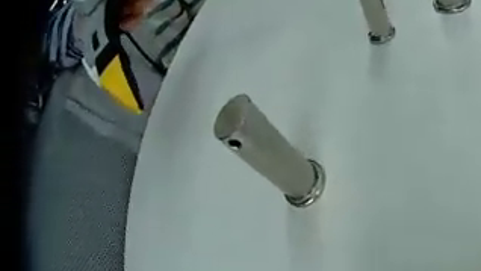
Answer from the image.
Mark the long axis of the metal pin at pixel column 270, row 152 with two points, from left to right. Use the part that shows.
column 224, row 105 and column 318, row 196

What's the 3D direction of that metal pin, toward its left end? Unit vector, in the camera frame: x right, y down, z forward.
x=-0.62, y=-0.53, z=-0.58

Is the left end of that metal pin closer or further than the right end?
Closer.

